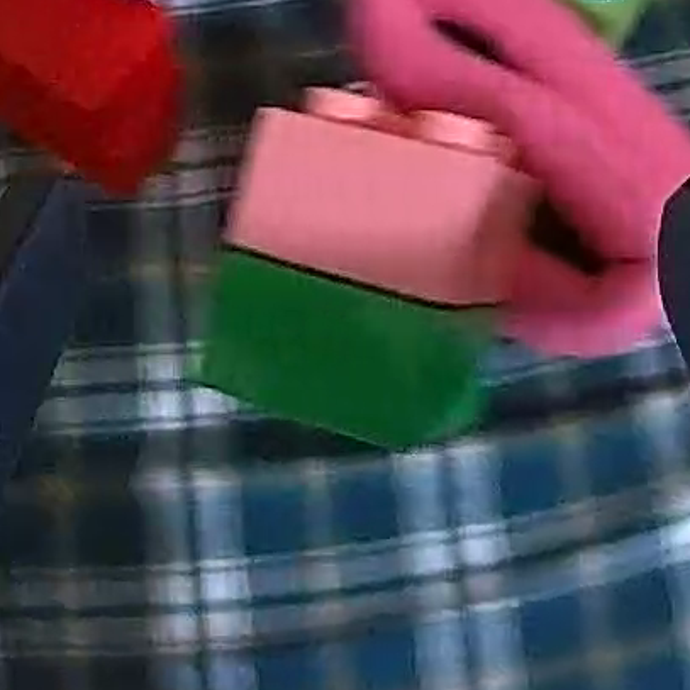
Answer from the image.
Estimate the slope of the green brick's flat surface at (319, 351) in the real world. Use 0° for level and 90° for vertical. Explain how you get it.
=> Normal (right, down, forward): x=-0.31, y=0.27, z=-0.91
Up: x=-0.02, y=-0.28, z=-0.96
Result: 36 degrees
